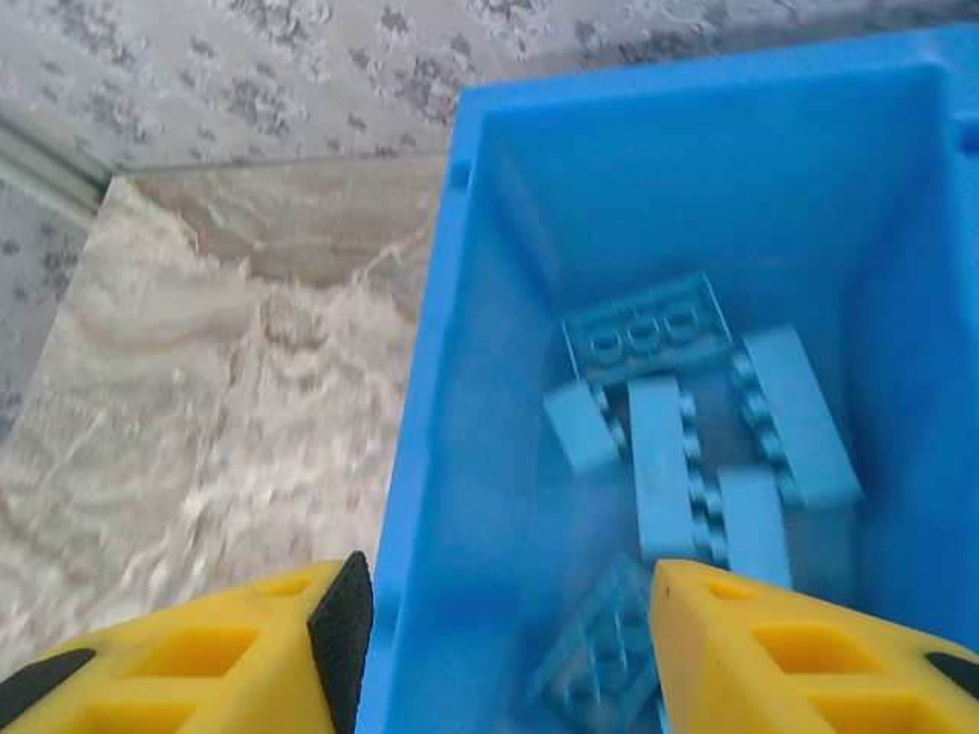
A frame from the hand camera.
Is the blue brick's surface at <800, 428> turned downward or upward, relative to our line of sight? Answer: Up.
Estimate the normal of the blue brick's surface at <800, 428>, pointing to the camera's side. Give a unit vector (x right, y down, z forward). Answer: [-0.31, -0.34, -0.89]
